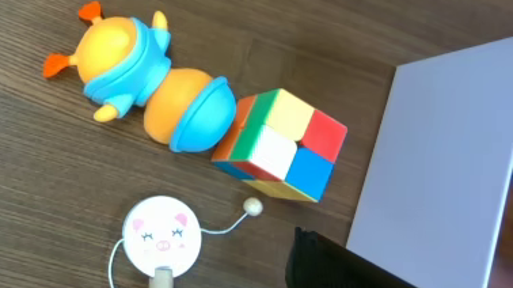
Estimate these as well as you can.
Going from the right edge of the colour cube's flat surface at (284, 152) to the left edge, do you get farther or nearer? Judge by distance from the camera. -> Nearer
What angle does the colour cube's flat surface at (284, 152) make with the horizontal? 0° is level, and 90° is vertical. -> 1°
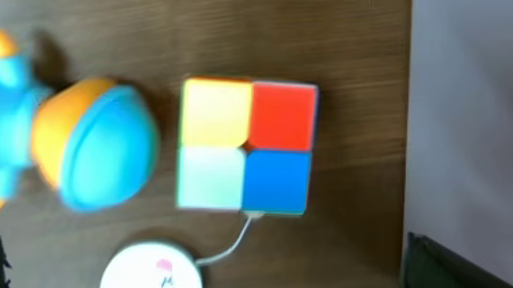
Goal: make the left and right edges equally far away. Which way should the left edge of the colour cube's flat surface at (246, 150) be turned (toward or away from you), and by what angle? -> Turn it away from me by 7°
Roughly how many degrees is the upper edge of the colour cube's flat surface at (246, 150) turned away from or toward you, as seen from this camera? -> Toward me by 13°
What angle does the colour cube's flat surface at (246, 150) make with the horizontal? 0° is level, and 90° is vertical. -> 1°
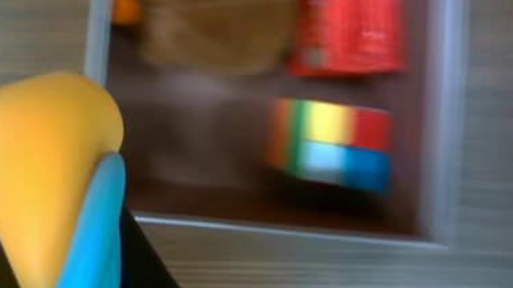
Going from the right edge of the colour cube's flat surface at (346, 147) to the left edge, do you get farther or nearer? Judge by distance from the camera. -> Nearer
